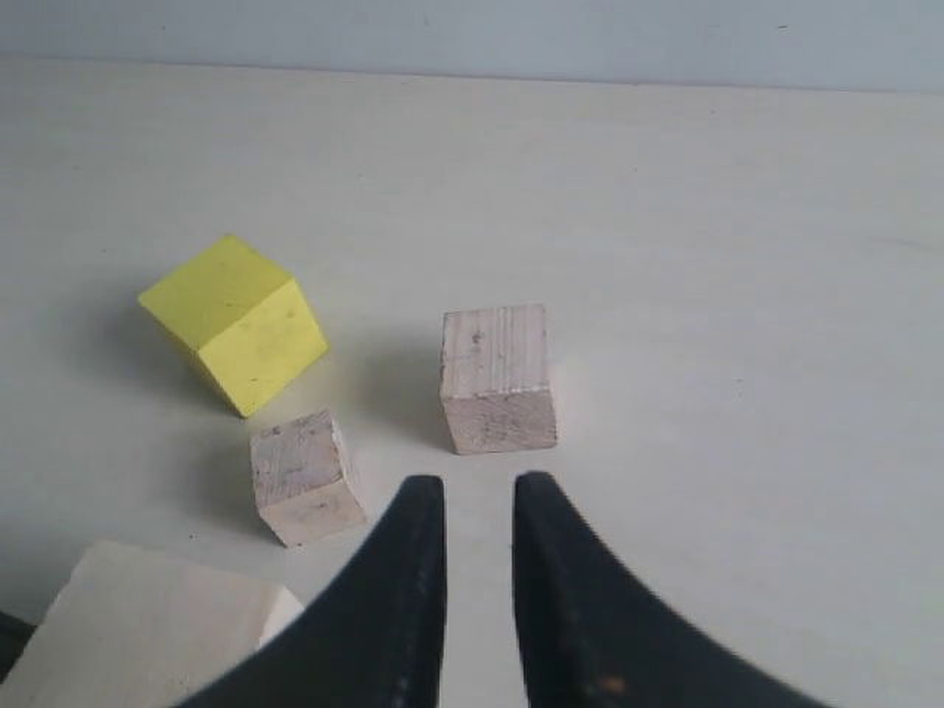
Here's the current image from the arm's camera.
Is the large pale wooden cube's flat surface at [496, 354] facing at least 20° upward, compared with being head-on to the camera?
yep
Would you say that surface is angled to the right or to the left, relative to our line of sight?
to the left
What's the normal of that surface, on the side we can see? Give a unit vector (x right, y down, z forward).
x=-0.18, y=-0.59, z=-0.79
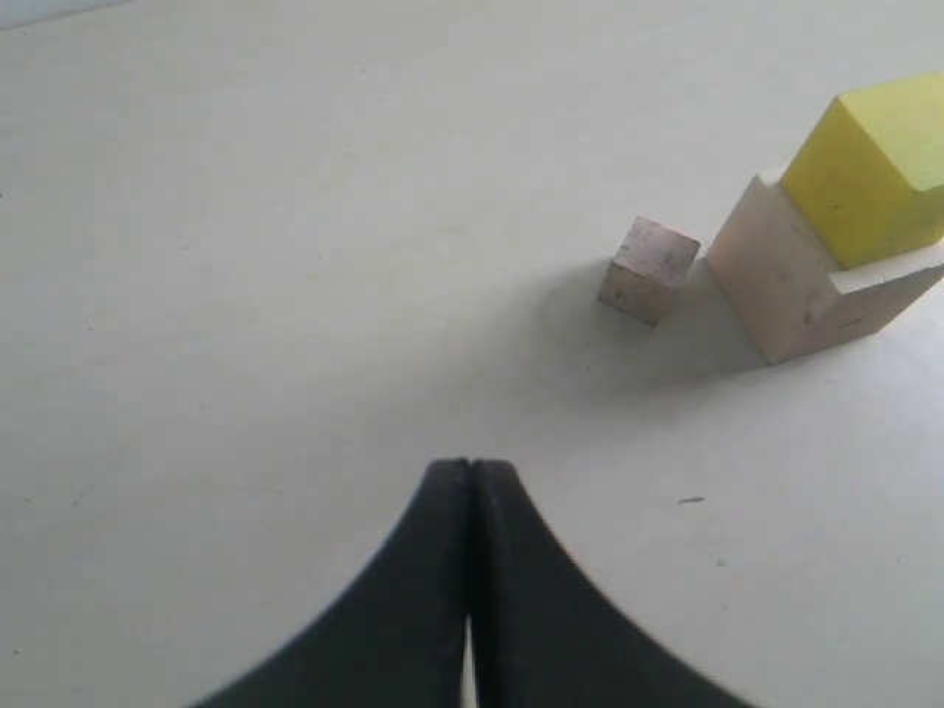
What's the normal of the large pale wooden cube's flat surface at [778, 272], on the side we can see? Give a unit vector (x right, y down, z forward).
x=-0.94, y=0.27, z=-0.21
